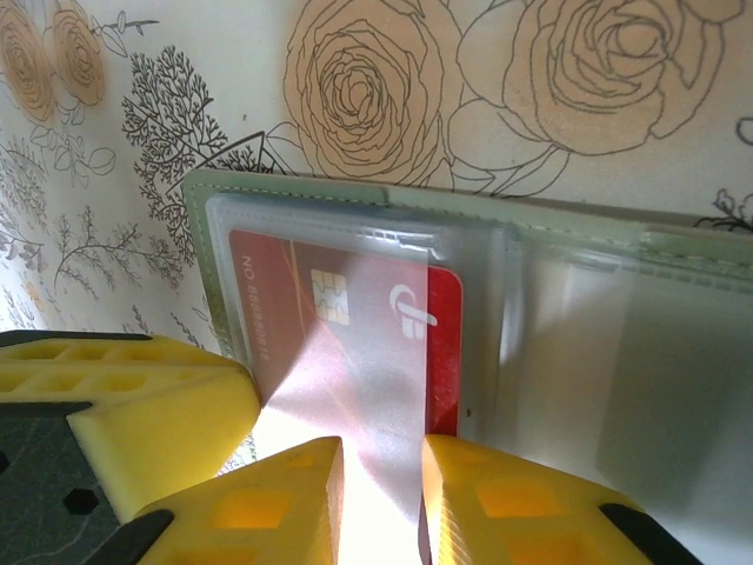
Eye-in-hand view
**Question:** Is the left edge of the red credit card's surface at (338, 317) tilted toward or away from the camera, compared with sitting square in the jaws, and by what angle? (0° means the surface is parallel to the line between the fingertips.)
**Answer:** 34 degrees away.

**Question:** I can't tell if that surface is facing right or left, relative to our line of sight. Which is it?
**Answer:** Left.

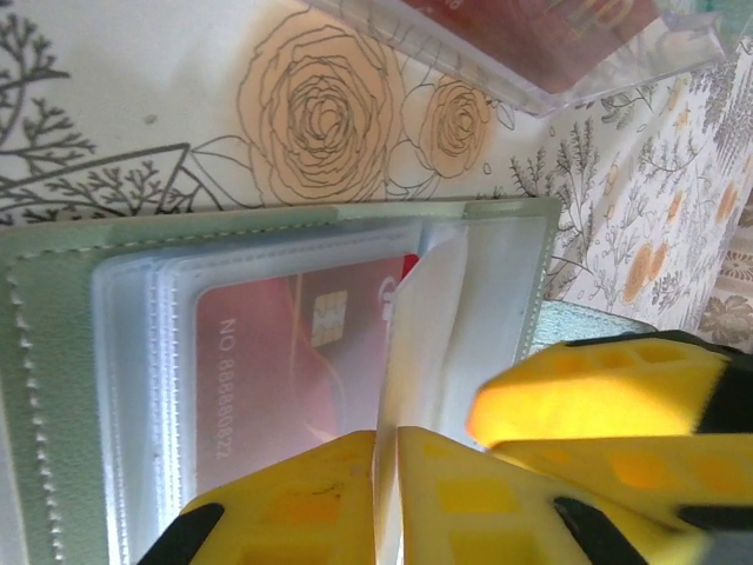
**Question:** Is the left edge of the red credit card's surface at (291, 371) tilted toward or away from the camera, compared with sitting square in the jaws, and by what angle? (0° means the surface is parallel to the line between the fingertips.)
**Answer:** 45 degrees toward.

